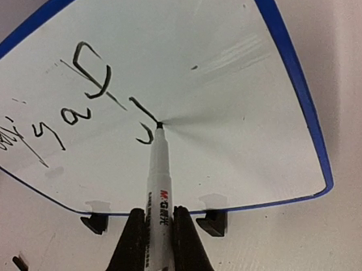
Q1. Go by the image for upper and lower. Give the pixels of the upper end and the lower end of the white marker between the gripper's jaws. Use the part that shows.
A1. <160, 123> and <159, 270>

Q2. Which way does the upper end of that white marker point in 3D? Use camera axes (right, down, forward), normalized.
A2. [-0.06, -0.55, 0.83]

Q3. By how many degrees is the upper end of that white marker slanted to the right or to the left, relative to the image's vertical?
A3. 0°

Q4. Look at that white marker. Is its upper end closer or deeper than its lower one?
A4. deeper

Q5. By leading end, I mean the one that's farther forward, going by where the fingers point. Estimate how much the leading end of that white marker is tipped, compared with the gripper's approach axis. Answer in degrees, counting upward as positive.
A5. -4

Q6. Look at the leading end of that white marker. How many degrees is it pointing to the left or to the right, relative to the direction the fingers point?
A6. 0°

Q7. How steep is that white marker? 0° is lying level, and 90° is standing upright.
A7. 28°

